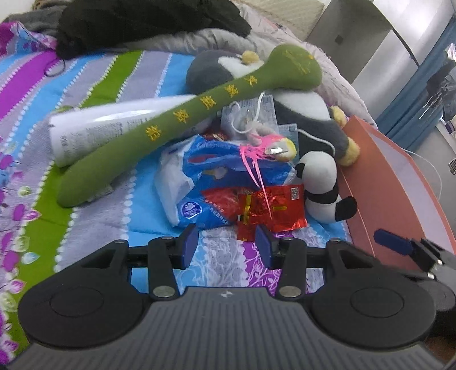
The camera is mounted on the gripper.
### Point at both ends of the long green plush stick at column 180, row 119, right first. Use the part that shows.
column 315, row 57 and column 58, row 202

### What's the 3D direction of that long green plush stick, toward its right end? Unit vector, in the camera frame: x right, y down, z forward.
(0.73, -0.57, 0.38)

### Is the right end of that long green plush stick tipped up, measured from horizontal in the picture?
Yes

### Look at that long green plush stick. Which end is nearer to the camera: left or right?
The left end

